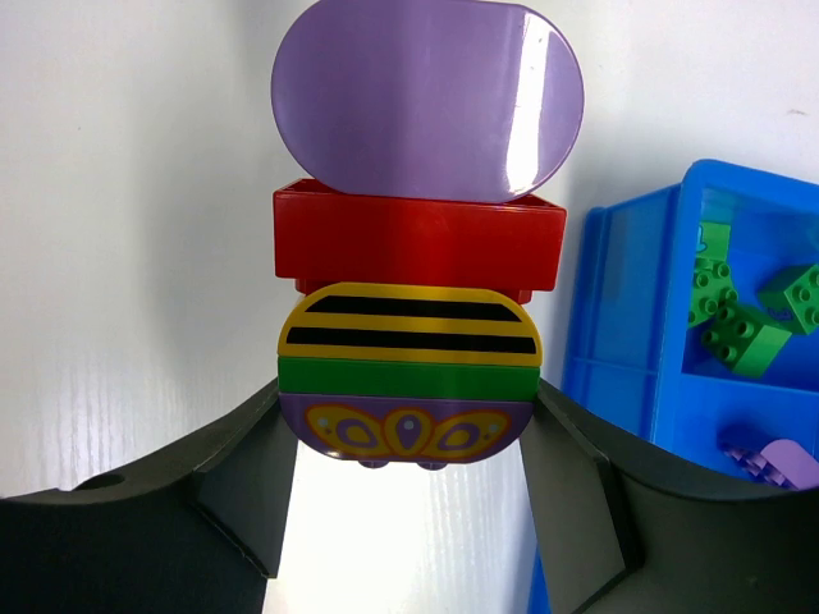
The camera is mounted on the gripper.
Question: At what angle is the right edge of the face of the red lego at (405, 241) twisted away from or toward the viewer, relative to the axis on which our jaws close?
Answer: 1 degree toward

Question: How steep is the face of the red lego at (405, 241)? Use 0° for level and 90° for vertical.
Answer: 20 degrees

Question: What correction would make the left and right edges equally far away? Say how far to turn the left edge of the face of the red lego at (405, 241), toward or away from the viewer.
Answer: turn it 2 degrees toward the viewer

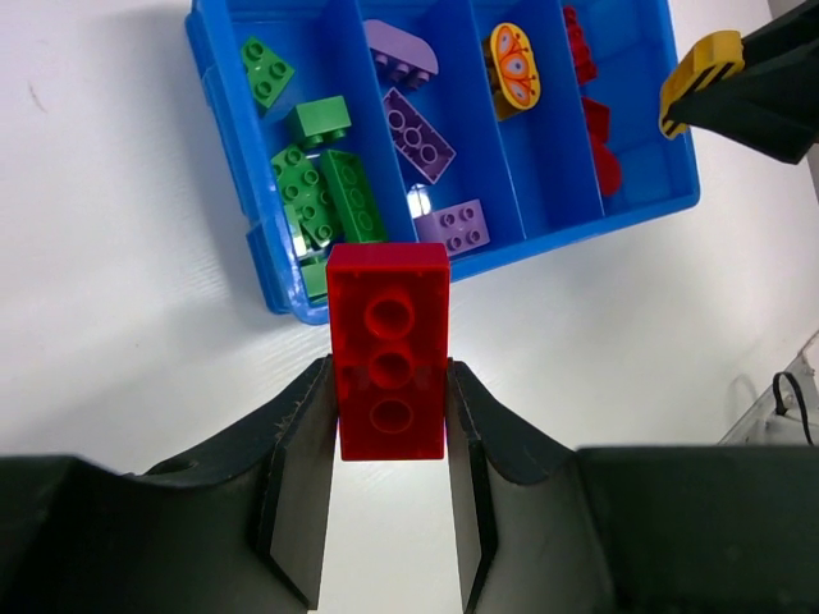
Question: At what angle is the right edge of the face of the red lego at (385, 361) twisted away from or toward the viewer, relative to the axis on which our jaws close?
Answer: 2 degrees away

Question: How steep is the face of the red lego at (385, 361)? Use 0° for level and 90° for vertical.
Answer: 35 degrees

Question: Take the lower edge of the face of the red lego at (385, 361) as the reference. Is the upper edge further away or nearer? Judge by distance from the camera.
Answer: nearer

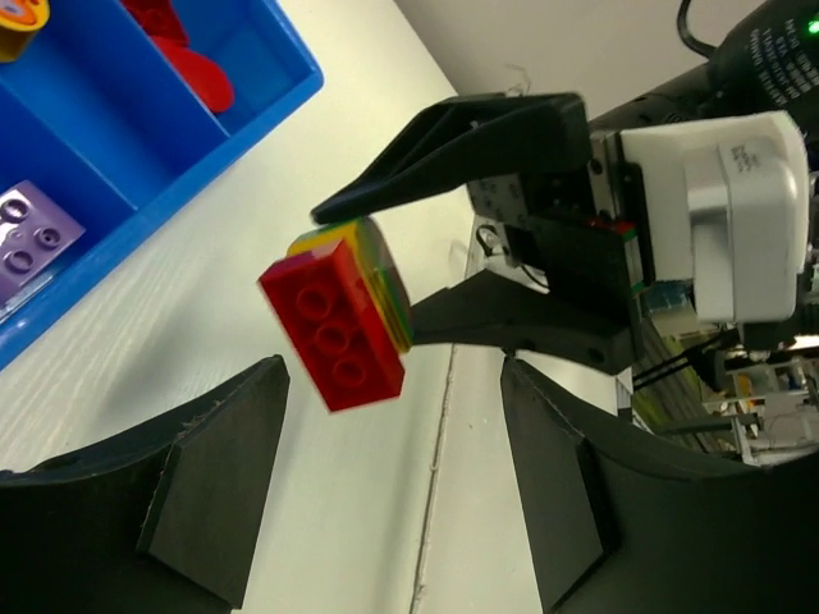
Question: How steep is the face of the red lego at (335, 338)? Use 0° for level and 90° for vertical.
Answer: 71 degrees

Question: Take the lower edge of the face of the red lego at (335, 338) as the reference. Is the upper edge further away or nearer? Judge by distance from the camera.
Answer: nearer

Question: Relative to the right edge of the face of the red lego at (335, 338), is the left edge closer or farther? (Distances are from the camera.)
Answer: farther

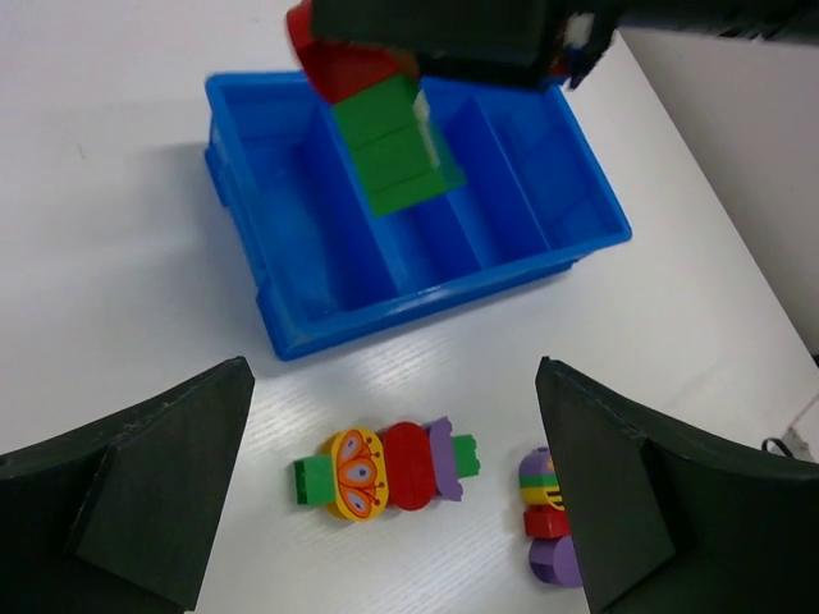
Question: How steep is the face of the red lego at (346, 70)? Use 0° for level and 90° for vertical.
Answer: 70 degrees

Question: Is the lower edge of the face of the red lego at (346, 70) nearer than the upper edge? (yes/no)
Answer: no

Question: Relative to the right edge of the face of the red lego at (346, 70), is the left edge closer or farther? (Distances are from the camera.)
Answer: farther

